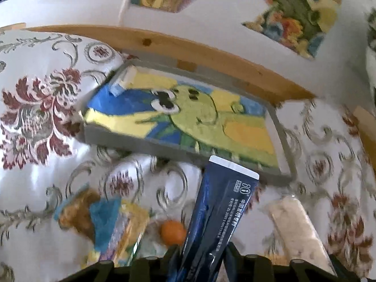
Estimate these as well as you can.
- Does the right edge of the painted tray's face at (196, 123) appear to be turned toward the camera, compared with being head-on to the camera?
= No
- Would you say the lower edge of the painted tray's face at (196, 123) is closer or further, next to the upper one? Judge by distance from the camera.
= Closer
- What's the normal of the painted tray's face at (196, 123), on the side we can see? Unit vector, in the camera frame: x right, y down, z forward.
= (0.28, -0.69, -0.67)
